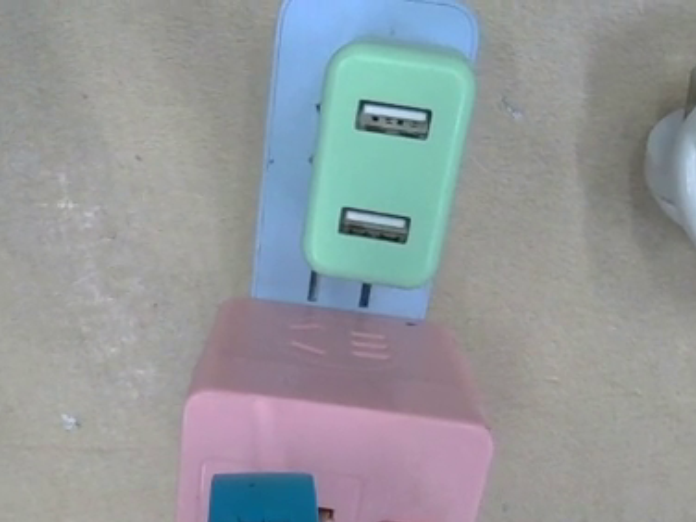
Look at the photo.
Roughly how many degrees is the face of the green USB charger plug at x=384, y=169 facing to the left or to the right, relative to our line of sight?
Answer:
1 degree left
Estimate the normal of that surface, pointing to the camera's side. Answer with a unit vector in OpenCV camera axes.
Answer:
x=-0.05, y=0.23, z=-0.97
